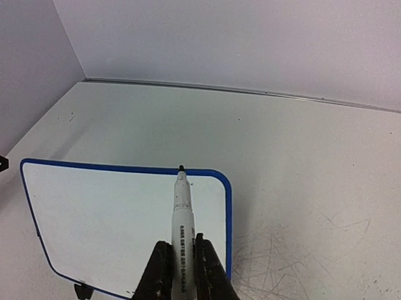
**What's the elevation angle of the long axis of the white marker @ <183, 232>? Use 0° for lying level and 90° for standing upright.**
17°

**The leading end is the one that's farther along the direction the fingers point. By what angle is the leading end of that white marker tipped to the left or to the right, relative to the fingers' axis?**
left by 1°

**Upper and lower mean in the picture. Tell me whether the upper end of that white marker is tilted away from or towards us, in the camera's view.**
away

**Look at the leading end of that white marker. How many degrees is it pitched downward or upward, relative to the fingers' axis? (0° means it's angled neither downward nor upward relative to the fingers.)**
down by 2°

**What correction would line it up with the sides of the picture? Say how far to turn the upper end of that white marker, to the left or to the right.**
turn it right by 1°

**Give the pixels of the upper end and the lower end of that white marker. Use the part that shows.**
<181, 166> and <184, 299>

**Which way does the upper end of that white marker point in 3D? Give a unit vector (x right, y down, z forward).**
x=-0.08, y=-0.50, z=0.86

